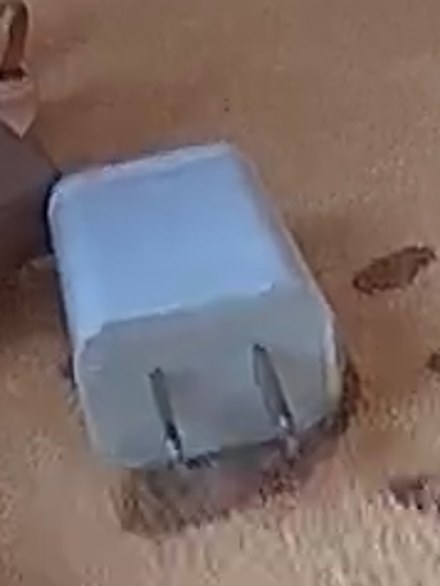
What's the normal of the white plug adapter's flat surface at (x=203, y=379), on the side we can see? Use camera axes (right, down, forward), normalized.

x=0.11, y=0.41, z=-0.90

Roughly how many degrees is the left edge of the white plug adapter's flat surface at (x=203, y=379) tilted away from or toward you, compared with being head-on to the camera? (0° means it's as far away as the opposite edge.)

6° toward me

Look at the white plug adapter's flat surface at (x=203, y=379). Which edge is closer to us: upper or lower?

the upper edge

